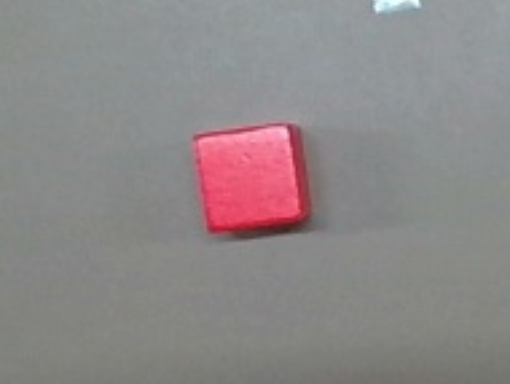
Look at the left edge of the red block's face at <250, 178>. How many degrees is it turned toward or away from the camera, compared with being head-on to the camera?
away from the camera by 9 degrees

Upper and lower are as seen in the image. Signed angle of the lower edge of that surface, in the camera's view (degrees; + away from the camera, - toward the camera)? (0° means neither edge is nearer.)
0

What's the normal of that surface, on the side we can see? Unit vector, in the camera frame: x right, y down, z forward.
[-0.15, 0.01, -0.99]

